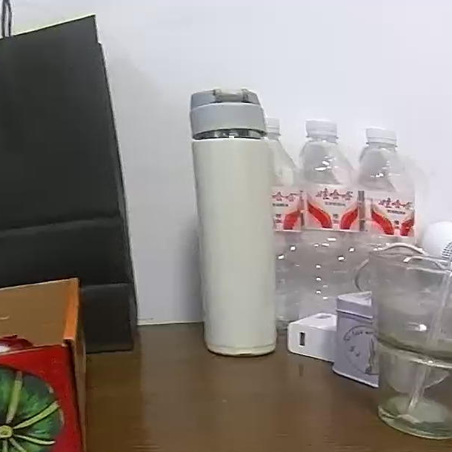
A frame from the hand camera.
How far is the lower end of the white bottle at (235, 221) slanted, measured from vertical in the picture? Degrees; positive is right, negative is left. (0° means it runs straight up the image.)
3
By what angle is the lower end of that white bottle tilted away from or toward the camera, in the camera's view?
Away by 2 degrees
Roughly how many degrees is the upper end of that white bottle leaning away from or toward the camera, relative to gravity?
Away by 1 degree
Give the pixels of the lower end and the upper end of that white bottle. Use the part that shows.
(239, 354) and (225, 89)
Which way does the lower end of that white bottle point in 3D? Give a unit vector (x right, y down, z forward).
x=0.03, y=1.00, z=0.04
